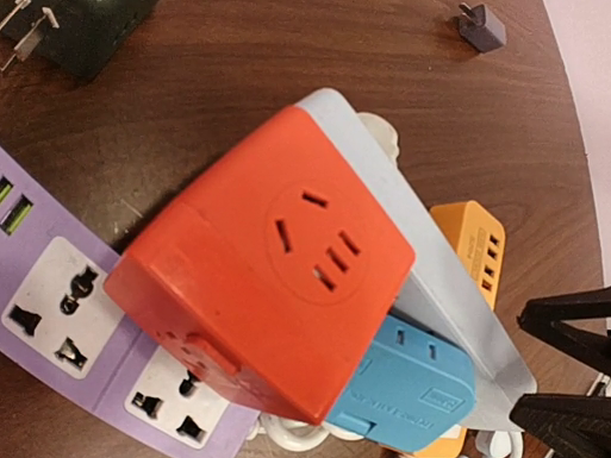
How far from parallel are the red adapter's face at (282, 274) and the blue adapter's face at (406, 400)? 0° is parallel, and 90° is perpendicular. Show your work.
Normal (right, down, forward): (0.55, -0.23, -0.80)
Other normal: (-0.23, 0.48, -0.85)
Result: 64 degrees
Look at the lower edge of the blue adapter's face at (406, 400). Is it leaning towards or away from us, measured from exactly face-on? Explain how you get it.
Normal (right, down, forward): (-0.23, 0.48, -0.85)
Result: away
